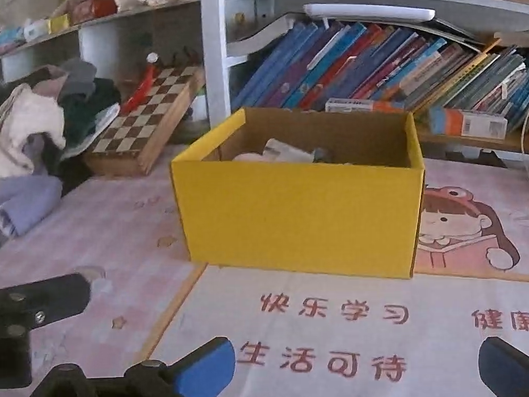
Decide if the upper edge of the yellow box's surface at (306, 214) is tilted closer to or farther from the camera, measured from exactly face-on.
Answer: Closer
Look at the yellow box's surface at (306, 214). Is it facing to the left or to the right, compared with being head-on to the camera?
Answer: Left
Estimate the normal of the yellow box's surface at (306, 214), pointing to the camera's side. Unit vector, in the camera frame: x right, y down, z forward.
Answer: (-0.27, 0.46, -0.85)
